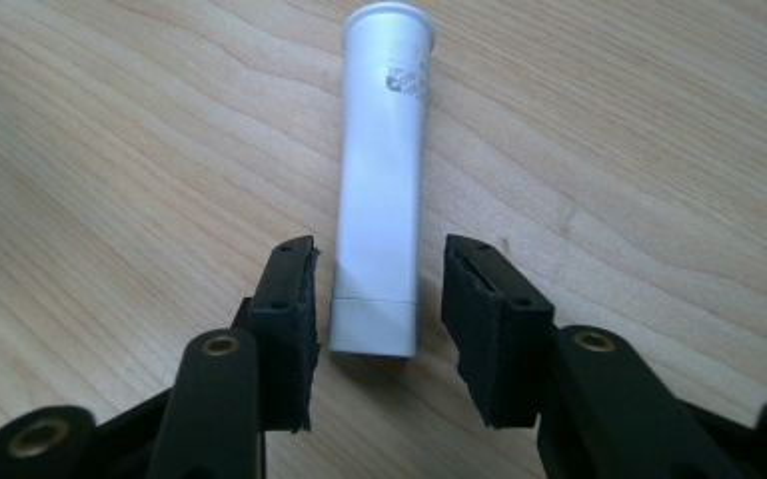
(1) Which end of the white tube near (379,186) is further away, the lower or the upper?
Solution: Upper.
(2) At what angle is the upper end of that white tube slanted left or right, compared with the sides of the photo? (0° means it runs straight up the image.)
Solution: 4 deg right.
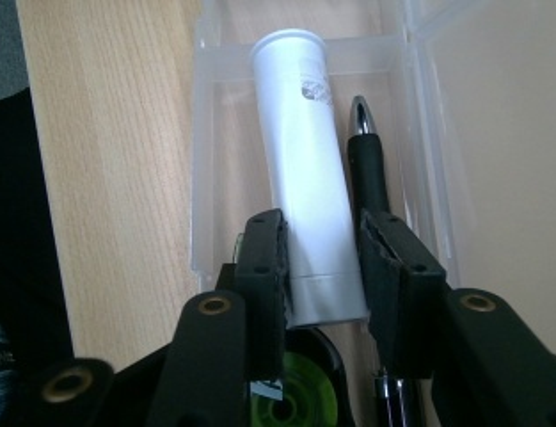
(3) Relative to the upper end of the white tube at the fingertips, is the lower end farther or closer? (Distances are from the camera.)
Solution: Closer.
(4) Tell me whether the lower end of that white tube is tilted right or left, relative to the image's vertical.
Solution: Right.
